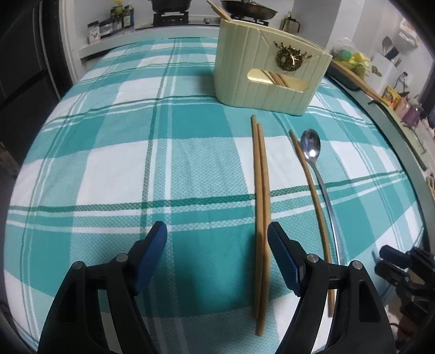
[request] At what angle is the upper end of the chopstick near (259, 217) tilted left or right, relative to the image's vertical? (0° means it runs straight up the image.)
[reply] 1° left
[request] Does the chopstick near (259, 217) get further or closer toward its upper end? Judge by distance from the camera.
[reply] further
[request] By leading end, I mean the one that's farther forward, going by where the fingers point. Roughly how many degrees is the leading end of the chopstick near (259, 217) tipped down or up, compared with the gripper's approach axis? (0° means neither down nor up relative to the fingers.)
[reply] 42° up
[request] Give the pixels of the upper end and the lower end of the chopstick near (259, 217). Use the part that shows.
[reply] (252, 114) and (255, 318)
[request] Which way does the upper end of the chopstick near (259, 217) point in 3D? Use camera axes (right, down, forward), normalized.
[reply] [0.09, -0.83, 0.55]
